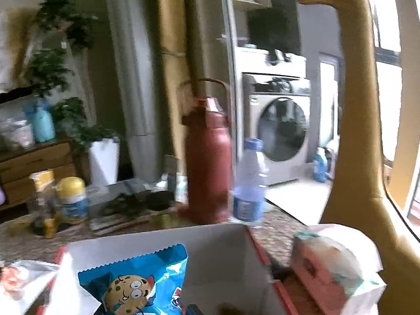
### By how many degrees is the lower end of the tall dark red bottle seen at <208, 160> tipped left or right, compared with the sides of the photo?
Right by 2 degrees.

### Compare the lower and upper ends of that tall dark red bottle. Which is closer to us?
The upper end.

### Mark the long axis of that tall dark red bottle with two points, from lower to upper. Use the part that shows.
<209, 224> and <204, 96>

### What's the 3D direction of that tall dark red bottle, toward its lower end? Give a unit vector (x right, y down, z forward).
x=0.02, y=0.98, z=0.21

